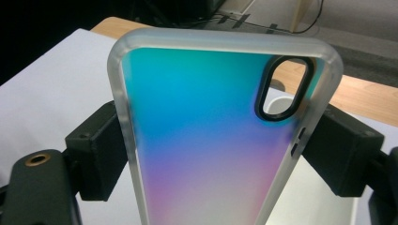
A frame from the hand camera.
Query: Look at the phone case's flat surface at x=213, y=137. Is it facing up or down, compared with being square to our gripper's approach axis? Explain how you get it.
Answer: Normal (right, down, forward): x=-0.02, y=0.53, z=-0.85
Fingers: x=-0.01, y=-0.31, z=0.95
Result: Down
